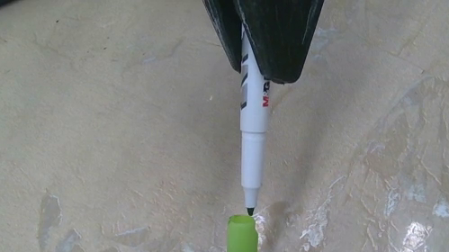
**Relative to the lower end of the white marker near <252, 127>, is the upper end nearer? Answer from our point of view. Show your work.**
Ends: upper <253, 29>; lower <252, 214>
Axis, lower to upper (right, down, forward): x=-0.02, y=-0.98, z=-0.21
Result: Yes.

